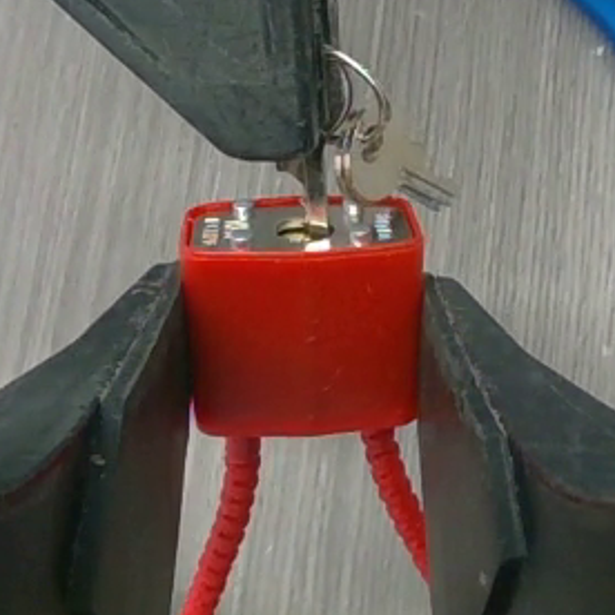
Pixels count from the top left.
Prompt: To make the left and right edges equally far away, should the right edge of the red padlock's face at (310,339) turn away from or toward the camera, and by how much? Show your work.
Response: Normal (right, down, forward): (0.04, 0.46, -0.88)
Result: Turn it toward the camera by 3 degrees

